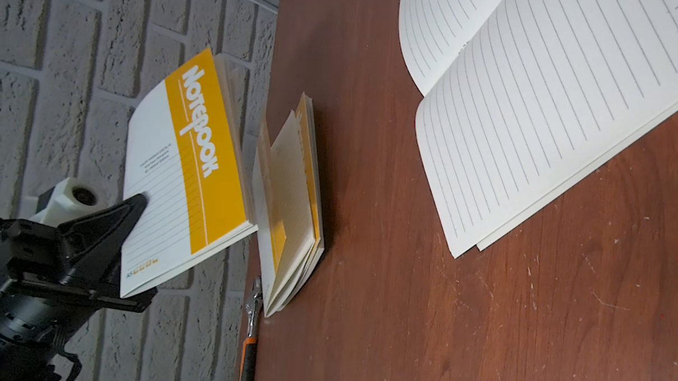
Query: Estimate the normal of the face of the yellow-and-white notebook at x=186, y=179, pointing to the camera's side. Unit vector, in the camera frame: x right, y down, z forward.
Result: [-0.69, -0.32, -0.65]
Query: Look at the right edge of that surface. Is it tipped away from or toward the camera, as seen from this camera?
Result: toward
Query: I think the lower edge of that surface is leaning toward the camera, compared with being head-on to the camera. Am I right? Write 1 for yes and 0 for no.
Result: 1
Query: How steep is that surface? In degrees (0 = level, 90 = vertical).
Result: 22 degrees
